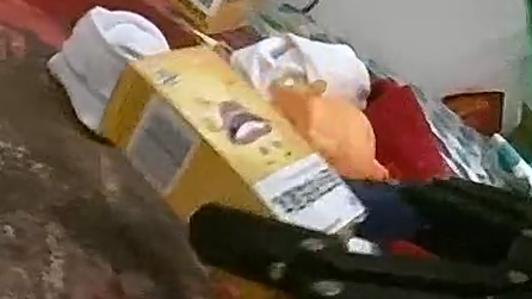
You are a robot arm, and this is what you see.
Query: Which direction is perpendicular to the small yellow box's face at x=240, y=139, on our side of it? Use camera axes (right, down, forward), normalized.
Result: [0.54, -0.70, -0.47]
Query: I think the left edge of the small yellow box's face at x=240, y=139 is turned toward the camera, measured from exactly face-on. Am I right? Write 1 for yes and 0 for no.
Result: 1
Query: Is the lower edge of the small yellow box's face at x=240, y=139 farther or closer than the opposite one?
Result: closer
